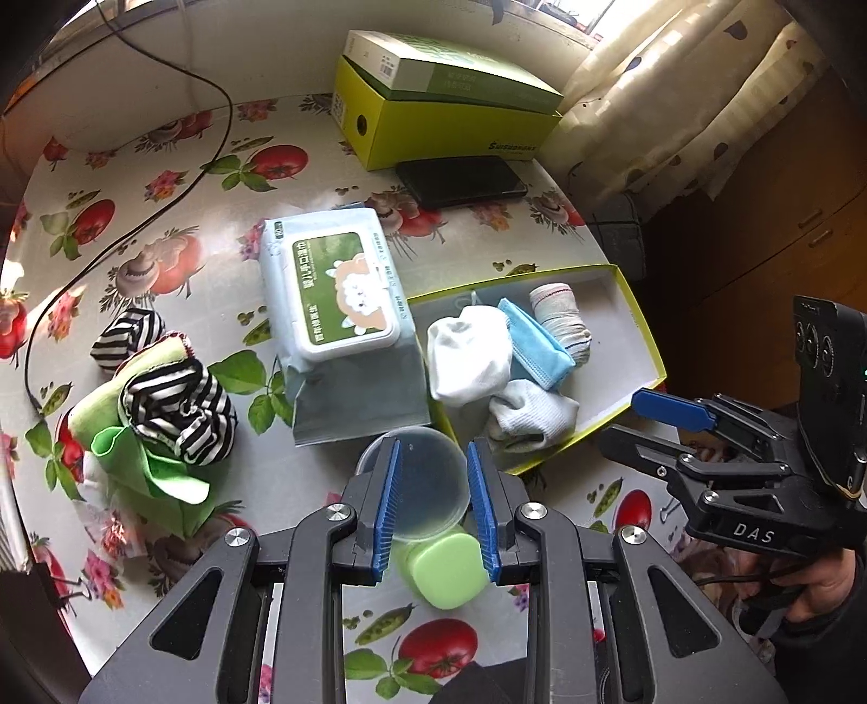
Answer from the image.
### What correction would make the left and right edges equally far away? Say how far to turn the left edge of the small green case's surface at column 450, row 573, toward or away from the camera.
turn it away from the camera by 21°

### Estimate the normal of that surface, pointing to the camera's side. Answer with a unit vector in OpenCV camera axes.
x=0.29, y=-0.35, z=-0.89

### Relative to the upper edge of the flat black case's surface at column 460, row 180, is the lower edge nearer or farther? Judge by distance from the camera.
nearer

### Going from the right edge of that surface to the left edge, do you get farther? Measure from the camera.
no

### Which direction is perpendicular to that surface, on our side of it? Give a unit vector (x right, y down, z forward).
x=0.30, y=-0.32, z=-0.90

